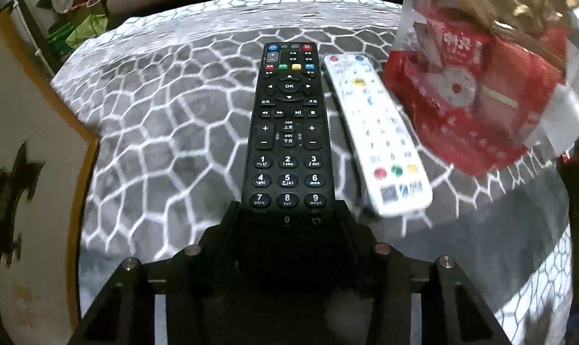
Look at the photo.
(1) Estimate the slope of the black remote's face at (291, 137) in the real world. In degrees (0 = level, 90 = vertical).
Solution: 4°
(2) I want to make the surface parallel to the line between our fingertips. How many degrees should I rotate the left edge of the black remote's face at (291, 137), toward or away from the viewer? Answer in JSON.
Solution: {"turn": "toward", "degrees": 5}
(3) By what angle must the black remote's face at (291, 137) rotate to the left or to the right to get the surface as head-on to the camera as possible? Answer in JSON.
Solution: {"turn": "right", "degrees": 4}
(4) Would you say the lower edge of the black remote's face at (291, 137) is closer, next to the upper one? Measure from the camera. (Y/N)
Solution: Y
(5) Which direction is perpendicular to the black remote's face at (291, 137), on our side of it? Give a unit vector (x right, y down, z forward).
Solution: x=-0.07, y=-0.44, z=-0.90
